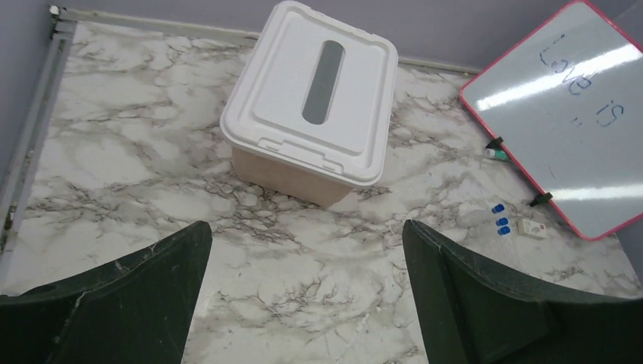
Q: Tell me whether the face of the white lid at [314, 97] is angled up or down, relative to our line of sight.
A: up
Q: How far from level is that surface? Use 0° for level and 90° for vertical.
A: 0 degrees
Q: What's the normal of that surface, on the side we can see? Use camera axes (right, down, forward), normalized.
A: [0.27, -0.44, -0.86]
